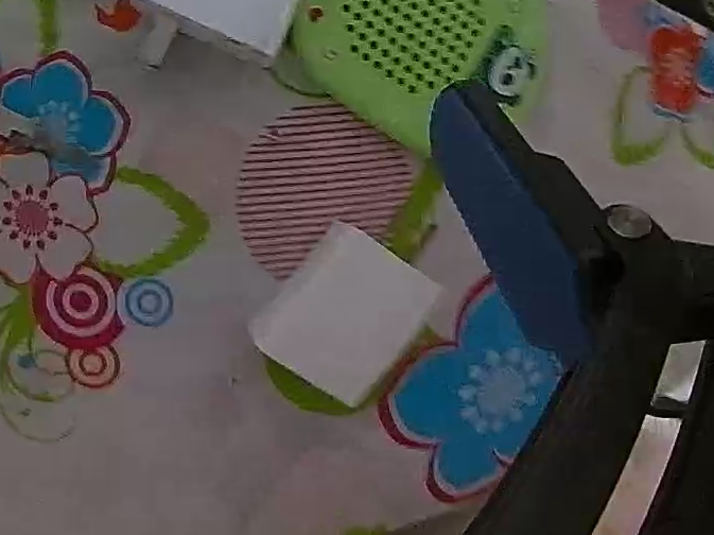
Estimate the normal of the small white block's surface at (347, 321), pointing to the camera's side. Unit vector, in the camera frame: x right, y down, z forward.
[0.27, 0.12, -0.95]

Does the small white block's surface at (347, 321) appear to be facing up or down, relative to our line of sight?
down

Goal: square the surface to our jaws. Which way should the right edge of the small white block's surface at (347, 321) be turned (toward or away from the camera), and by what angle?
0 deg

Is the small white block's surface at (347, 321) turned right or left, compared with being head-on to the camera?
right

